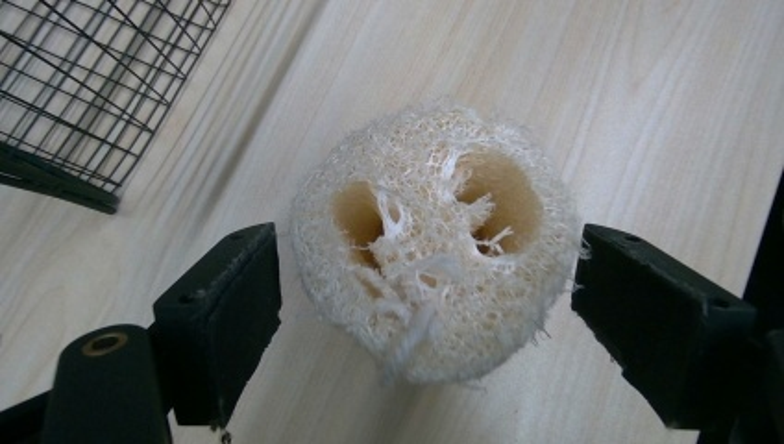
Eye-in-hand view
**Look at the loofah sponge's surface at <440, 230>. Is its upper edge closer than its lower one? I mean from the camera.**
No.

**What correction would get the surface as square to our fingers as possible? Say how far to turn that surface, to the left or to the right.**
0°.

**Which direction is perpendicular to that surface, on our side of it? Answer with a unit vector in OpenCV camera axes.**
[0.01, -0.29, -0.96]

